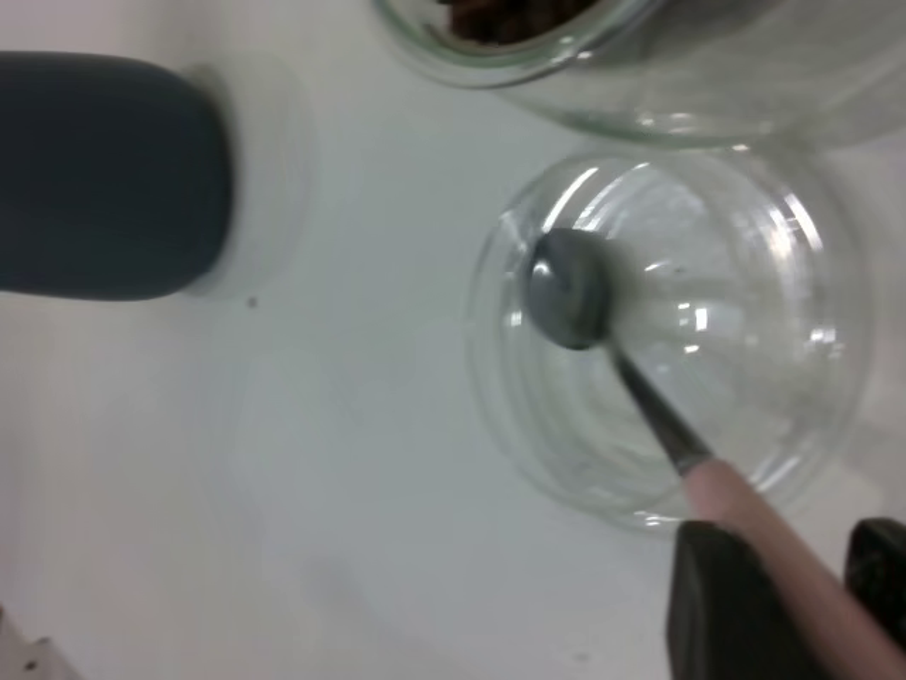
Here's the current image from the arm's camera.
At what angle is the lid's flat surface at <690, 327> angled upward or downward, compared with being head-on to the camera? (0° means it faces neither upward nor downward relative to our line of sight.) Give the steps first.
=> Normal (right, down, forward): x=-0.74, y=0.06, z=-0.67
Result: Down by 3°
